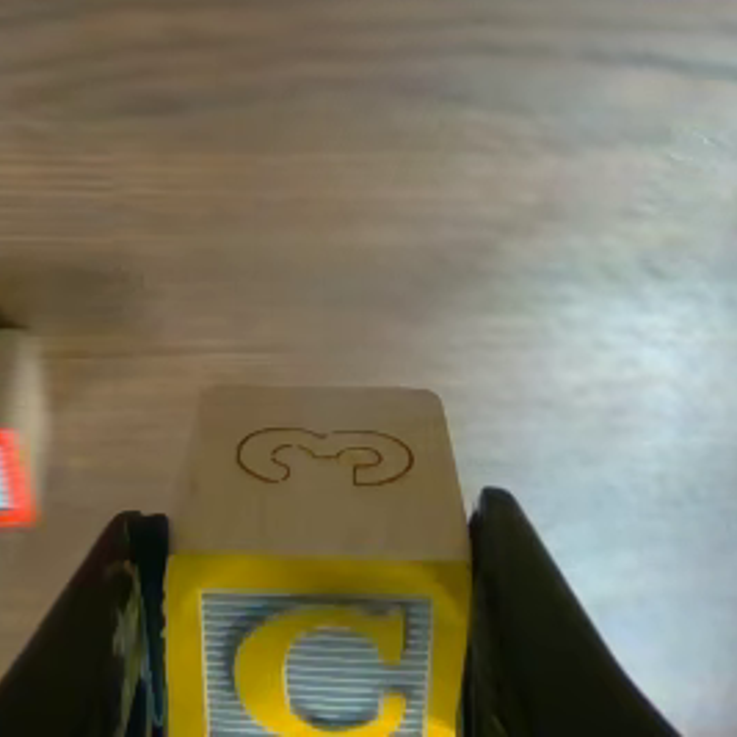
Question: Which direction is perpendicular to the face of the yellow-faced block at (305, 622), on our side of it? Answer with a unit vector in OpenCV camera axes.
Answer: x=0.05, y=0.50, z=-0.86

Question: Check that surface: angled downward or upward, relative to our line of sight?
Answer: Downward.

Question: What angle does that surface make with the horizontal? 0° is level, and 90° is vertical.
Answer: 15 deg.

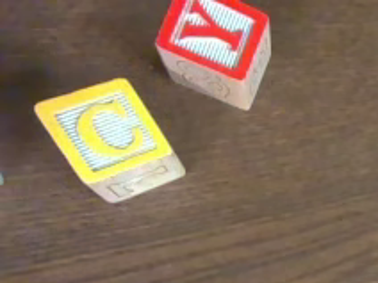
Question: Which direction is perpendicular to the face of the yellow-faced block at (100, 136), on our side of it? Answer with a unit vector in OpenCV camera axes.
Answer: x=-0.12, y=-0.28, z=-0.95

